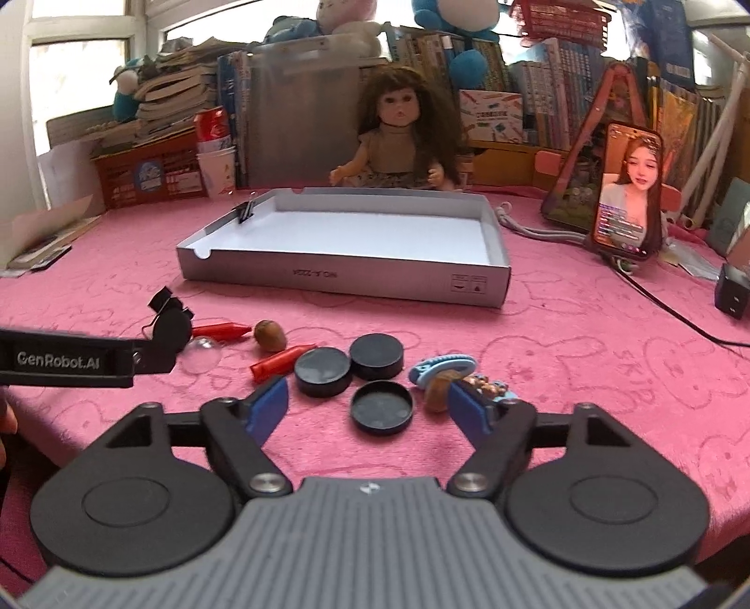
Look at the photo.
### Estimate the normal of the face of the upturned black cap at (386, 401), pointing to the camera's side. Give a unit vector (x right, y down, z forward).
[-0.01, -0.87, -0.50]

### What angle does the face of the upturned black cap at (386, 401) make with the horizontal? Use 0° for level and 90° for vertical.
3 degrees.

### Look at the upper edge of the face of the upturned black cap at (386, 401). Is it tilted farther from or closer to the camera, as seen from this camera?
Farther from the camera.

